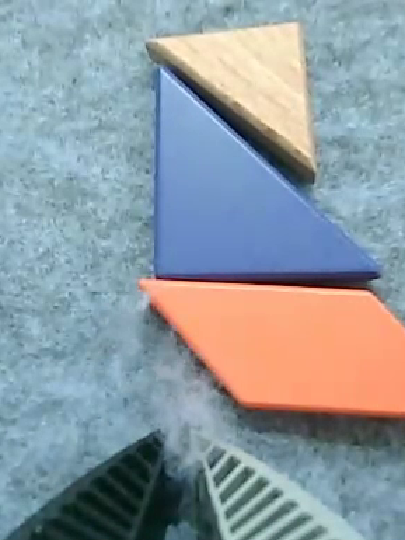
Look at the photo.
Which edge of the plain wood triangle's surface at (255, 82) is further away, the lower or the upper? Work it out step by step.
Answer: Normal (right, down, forward): [-0.09, -0.24, -0.97]
Result: The upper edge
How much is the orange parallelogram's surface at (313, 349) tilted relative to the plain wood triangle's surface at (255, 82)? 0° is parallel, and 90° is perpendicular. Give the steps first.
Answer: Normal (right, down, forward): [-0.08, -0.25, -0.97]
Other normal: [-0.09, -0.24, -0.97]
Result: 1°
